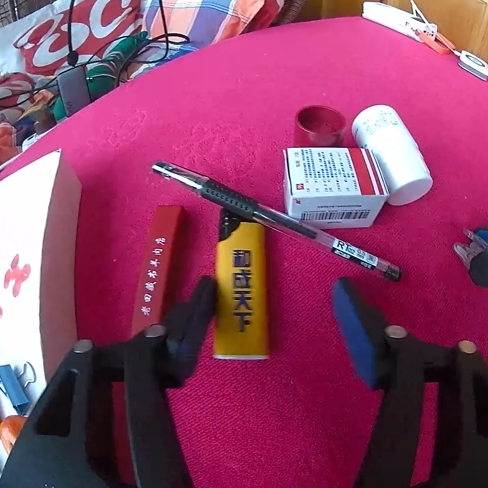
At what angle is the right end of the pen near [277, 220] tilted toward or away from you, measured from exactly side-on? 3 deg toward me
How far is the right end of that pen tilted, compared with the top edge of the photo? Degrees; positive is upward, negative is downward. -24
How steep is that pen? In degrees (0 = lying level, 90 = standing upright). 10 deg
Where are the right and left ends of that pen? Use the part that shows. [401, 276] and [152, 164]
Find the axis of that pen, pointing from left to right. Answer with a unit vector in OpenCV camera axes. x=0.90, y=0.42, z=-0.12
